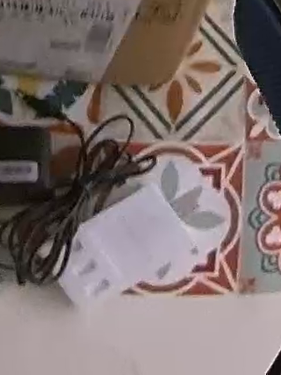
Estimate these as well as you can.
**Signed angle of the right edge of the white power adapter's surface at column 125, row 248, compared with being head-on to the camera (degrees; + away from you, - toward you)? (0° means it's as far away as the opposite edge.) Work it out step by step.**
Normal (right, down, forward): (0.10, -0.06, -0.99)
Result: 4

